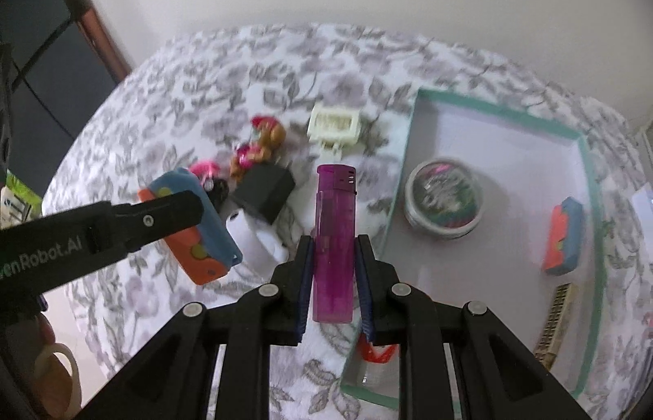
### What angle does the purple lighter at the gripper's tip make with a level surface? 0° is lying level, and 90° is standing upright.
16°.

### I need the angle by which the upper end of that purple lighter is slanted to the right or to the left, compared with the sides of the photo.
2° right.

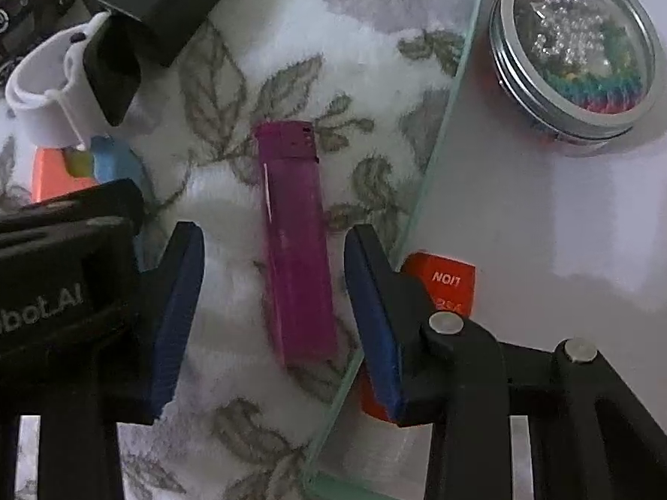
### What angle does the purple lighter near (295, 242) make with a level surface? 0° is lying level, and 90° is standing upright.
2°.

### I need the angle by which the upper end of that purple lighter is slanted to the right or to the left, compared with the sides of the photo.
4° left.

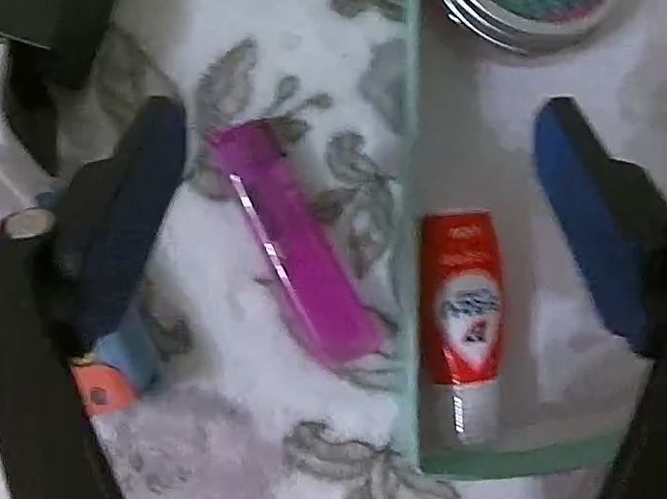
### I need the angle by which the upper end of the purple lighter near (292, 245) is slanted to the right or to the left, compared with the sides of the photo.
27° left.

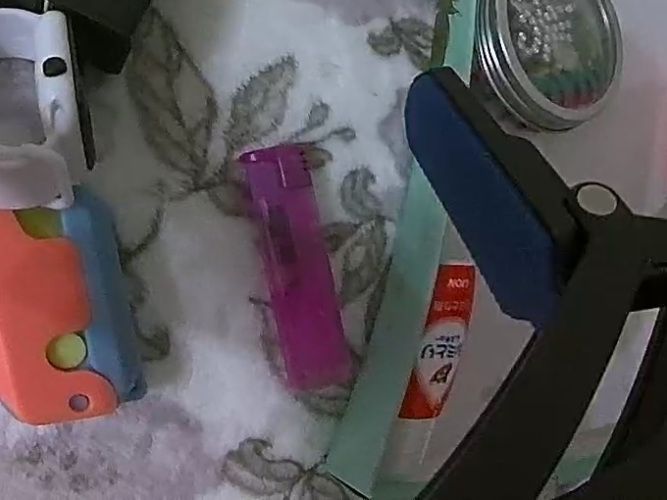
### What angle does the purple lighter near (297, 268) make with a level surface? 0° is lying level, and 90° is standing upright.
1°.

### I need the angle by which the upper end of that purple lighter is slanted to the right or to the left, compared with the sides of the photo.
12° left.

